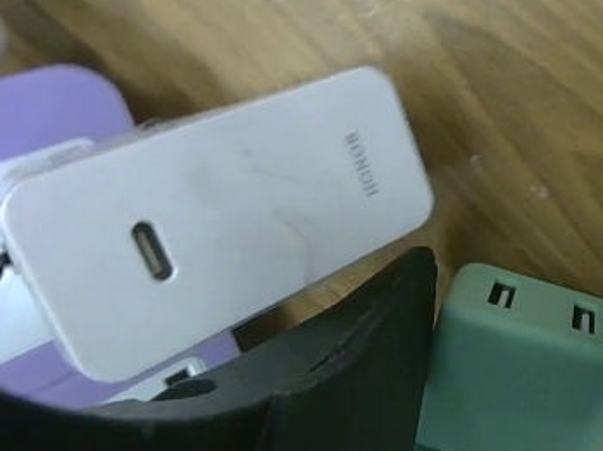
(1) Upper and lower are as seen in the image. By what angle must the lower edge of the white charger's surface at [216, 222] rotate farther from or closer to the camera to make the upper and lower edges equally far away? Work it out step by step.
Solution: Normal (right, down, forward): [0.19, 0.07, -0.98]
Result: Turn it 4 degrees closer to the camera
